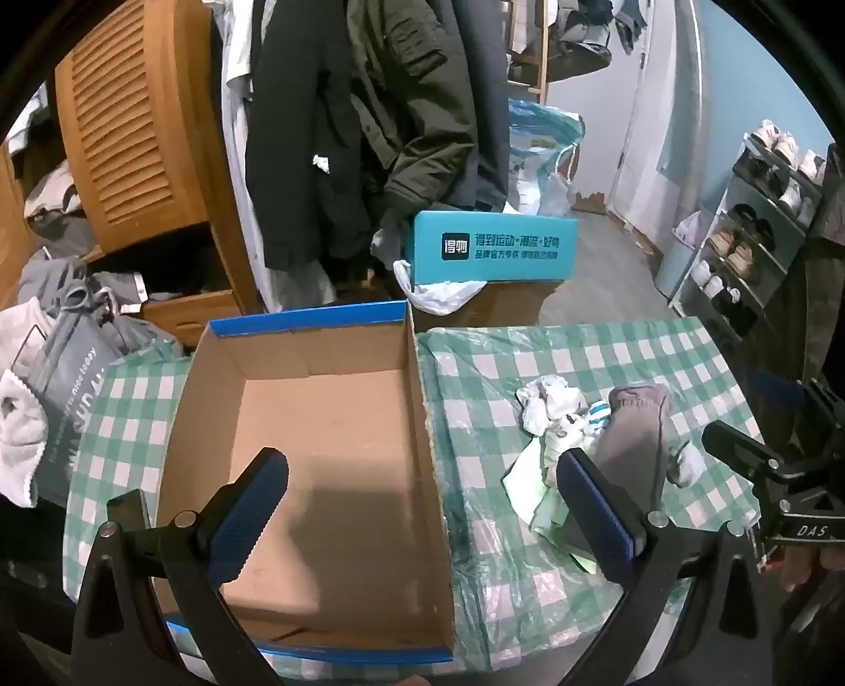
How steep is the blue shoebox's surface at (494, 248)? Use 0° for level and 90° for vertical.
69 deg
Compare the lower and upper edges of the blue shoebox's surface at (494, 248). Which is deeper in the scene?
The lower edge
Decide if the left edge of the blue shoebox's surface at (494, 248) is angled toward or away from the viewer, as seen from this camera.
Toward the viewer
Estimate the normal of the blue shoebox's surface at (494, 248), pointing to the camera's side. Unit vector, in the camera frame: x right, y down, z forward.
[0.21, 0.48, -0.86]
